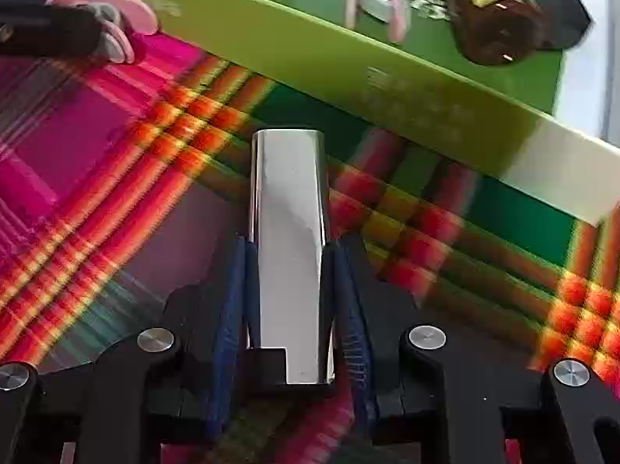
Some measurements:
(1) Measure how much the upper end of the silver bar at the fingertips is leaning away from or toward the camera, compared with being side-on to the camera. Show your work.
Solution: Ends: upper (x=284, y=128); lower (x=294, y=386)
Axis, lower to upper (right, down, forward): [-0.06, -0.91, 0.41]
Result: 23° away.
